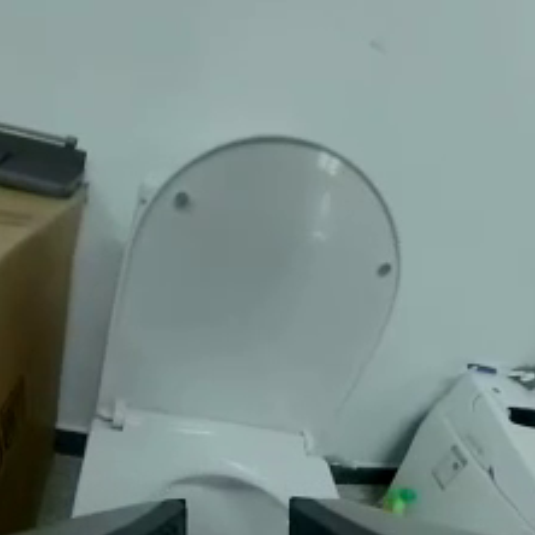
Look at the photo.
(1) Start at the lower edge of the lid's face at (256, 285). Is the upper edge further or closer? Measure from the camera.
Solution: closer
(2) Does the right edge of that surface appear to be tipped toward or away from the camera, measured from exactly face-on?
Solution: away from the camera
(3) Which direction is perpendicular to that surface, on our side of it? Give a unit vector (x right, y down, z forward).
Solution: [0.26, 0.25, -0.93]
